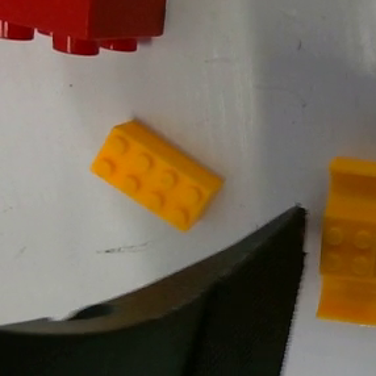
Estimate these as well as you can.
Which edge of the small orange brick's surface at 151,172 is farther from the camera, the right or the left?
the left edge
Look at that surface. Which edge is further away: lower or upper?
the lower edge
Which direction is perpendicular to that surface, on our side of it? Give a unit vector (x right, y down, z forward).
[-0.41, 0.23, -0.88]
